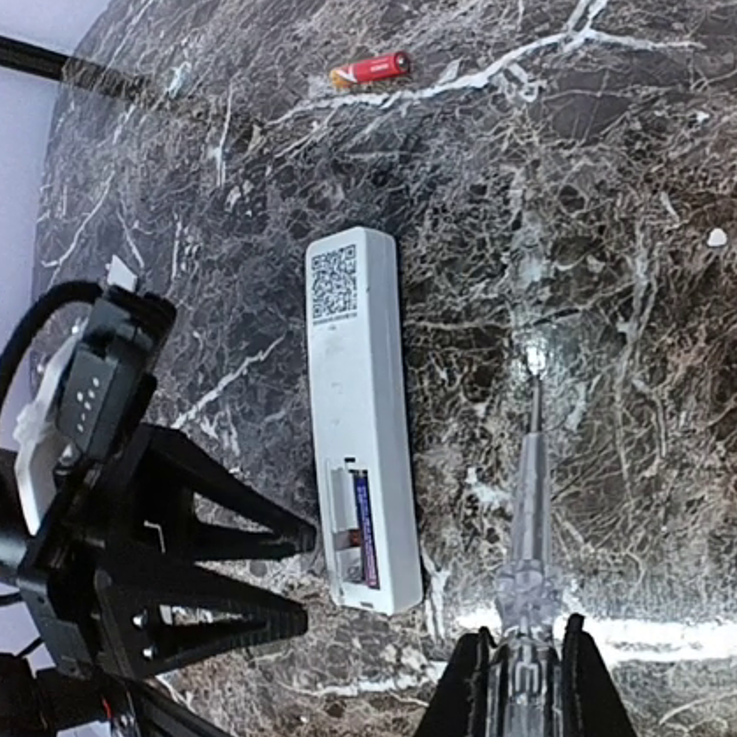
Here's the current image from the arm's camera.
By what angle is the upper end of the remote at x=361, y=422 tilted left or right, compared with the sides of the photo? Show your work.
Ends: upper x=356, y=227; lower x=379, y=616
Result: 3 degrees left
